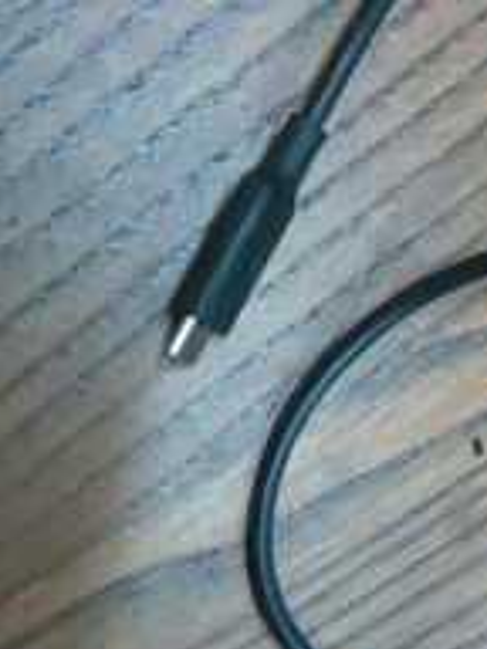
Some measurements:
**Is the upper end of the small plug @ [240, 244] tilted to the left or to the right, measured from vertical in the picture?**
To the right.

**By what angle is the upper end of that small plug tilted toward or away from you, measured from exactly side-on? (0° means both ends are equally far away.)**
10 deg away from me.

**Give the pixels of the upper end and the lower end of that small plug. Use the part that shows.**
[309, 122] and [174, 360]

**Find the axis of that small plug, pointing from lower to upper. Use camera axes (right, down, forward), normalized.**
[0.51, -0.85, 0.11]

